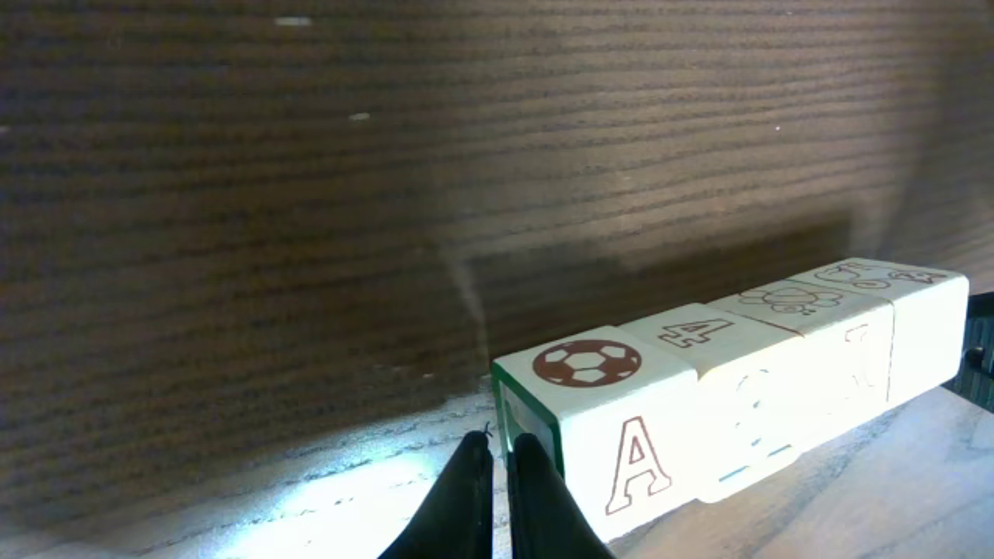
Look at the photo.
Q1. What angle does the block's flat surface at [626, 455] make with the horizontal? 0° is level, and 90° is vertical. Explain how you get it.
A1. Normal (right, down, forward): (0.38, 0.18, -0.91)
Up: (0.40, 0.18, -0.90)
Result: 2 degrees

